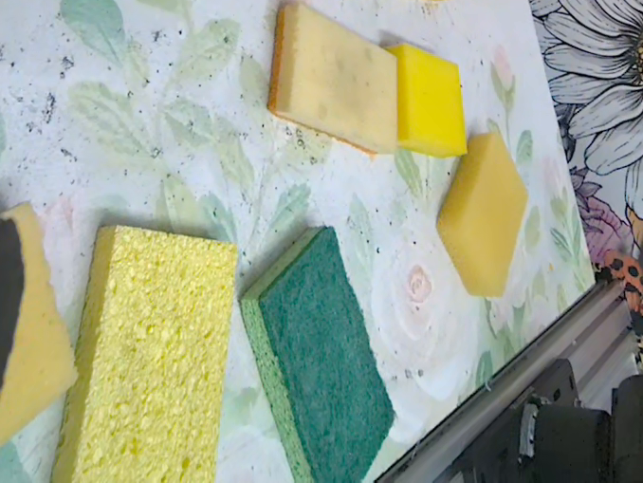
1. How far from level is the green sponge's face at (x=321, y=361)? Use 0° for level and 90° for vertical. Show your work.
Normal (right, down, forward): (0.75, -0.02, -0.67)
Up: (0.76, -0.04, -0.65)
Result: 1 degree
